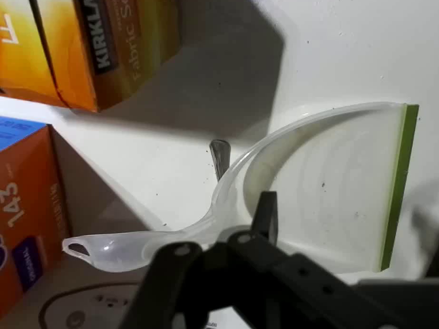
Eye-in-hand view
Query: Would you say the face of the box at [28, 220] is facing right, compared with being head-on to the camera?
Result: yes
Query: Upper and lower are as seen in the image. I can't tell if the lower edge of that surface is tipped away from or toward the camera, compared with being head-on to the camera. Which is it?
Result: away
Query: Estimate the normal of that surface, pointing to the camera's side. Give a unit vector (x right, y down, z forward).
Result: (0.97, 0.19, -0.18)
